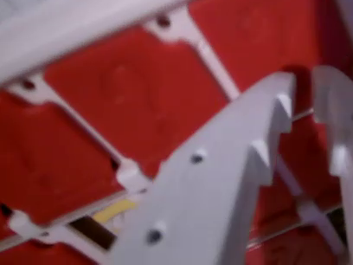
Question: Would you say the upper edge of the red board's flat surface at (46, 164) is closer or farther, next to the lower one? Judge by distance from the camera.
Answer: closer

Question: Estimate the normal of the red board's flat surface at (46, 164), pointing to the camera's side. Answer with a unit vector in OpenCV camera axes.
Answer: x=-0.07, y=0.63, z=-0.77

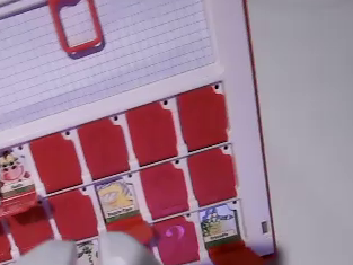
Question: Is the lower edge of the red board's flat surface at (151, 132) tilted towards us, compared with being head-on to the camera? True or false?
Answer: false

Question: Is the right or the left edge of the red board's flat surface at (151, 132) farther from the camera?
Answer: the right edge

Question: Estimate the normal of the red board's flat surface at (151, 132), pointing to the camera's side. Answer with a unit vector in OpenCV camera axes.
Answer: x=0.30, y=0.17, z=-0.94

